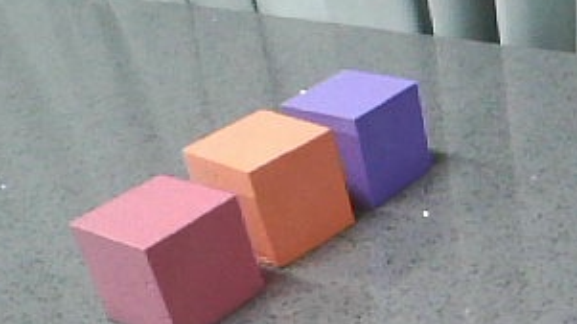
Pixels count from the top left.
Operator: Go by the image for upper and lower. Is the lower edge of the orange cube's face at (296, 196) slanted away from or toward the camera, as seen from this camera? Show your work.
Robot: Normal (right, down, forward): (0.61, 0.20, -0.77)
Result: Away
